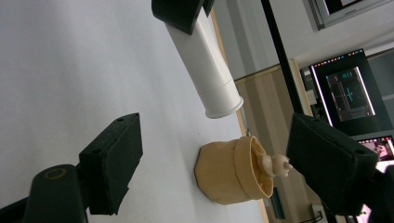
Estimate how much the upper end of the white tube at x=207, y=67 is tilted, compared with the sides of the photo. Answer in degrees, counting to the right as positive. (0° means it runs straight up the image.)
-23

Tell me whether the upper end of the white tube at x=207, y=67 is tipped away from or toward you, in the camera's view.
Toward.

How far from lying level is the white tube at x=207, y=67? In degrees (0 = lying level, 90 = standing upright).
3 deg.

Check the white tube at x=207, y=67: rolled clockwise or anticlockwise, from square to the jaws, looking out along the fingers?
Anticlockwise.

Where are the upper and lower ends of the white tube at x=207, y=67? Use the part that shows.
x=184, y=15 and x=227, y=115

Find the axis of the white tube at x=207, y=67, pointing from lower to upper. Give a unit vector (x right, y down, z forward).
[-0.41, -0.84, -0.35]

